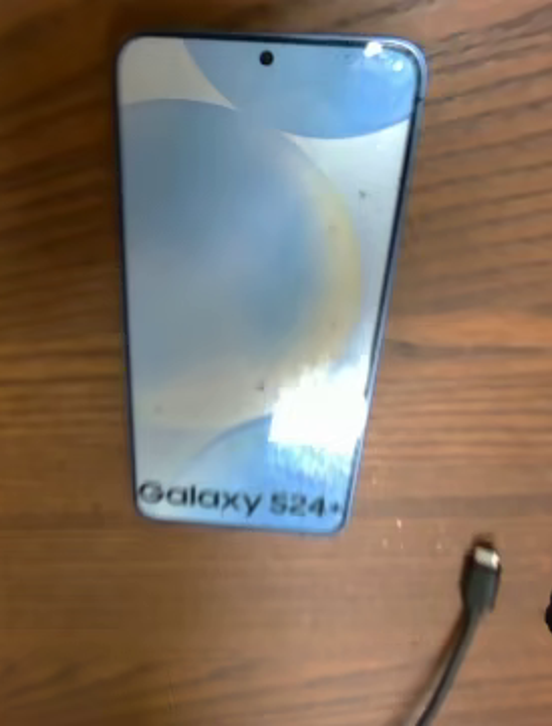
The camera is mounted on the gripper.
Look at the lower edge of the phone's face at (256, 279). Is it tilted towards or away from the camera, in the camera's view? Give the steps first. Normal (right, down, forward): x=-0.03, y=0.51, z=-0.86
Result: Away.
